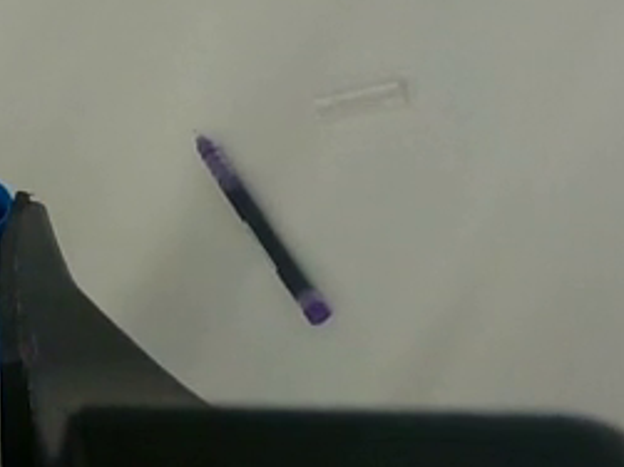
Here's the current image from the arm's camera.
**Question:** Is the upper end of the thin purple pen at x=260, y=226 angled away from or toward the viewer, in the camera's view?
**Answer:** Away from the viewer

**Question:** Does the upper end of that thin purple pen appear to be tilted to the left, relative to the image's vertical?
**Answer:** Yep

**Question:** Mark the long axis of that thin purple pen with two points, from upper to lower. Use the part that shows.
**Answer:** x=199, y=135 and x=324, y=322

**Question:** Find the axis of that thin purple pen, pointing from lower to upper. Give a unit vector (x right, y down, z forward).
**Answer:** x=-0.47, y=-0.69, z=0.55

